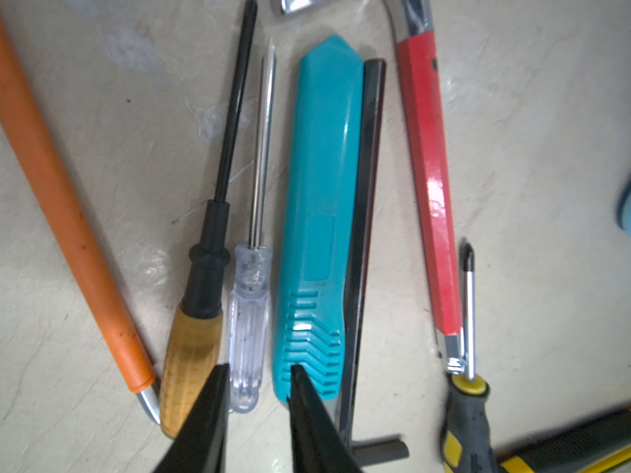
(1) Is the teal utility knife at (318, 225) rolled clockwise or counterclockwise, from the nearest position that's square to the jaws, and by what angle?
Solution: 2° clockwise.
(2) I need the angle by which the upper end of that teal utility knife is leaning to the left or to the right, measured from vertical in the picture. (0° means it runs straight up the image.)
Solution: 5° to the right.
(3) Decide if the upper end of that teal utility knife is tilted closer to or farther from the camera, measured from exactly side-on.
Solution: Closer to the camera.
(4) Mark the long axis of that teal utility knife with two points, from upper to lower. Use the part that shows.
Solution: (333, 35) and (303, 406)
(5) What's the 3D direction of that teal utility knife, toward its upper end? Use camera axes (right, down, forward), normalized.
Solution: (0.08, -0.96, -0.26)
